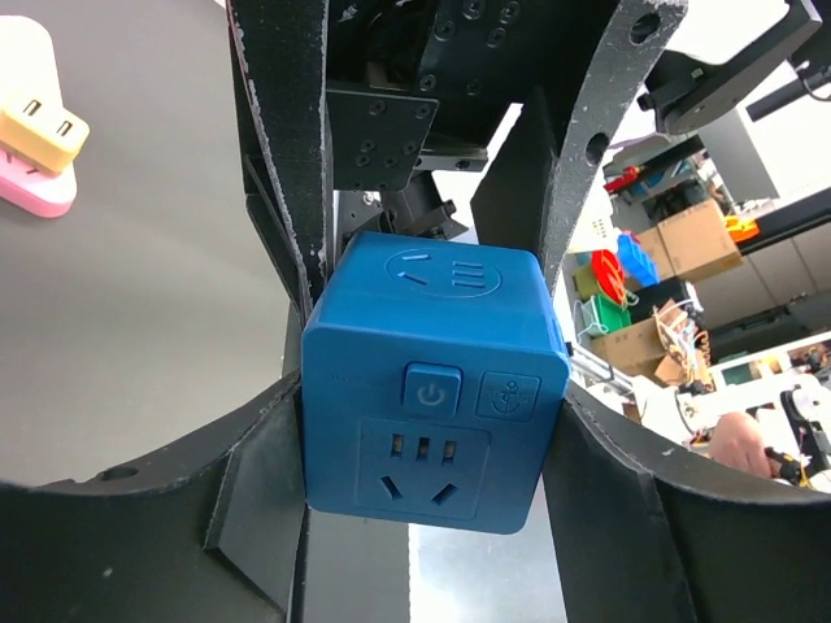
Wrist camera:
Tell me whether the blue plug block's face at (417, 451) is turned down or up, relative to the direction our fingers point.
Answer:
up
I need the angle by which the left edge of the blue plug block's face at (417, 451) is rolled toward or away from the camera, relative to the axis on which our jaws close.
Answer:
3° away
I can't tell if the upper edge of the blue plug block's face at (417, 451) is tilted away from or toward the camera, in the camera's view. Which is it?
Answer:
toward
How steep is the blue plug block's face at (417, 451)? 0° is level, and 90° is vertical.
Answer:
72°
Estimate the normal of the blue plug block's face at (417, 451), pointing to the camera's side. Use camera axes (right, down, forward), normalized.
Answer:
(-0.08, 0.44, -0.89)
